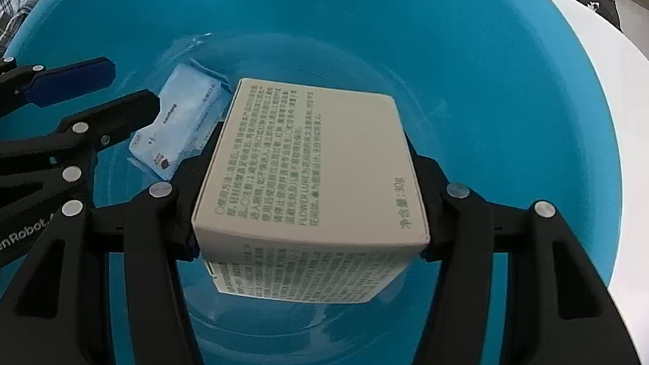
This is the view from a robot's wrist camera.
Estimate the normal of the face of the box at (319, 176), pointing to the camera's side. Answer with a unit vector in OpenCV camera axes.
(0.16, -0.55, -0.82)
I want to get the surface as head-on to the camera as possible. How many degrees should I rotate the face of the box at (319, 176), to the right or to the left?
turn it left by 10 deg
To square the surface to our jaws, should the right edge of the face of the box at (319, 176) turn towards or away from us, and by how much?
turn it towards us by 7 deg
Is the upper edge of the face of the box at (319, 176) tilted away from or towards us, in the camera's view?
away
